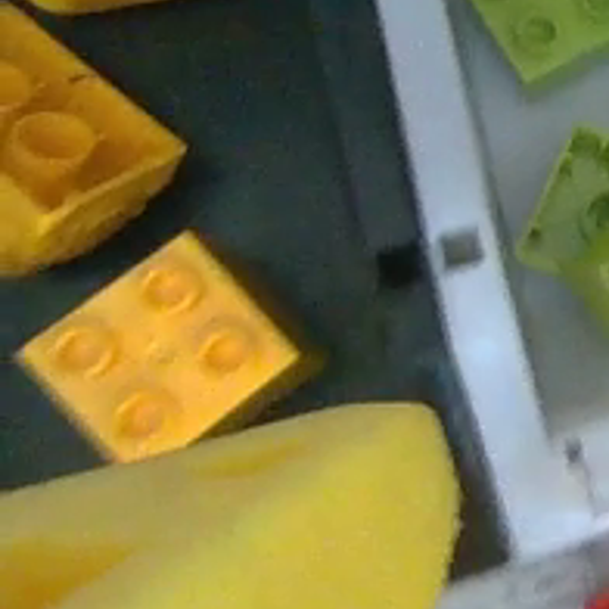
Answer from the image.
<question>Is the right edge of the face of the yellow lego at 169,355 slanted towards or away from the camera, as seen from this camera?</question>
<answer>towards</answer>
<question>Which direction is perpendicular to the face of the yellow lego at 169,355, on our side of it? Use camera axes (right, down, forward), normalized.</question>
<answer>(-0.21, -0.08, -0.98)</answer>
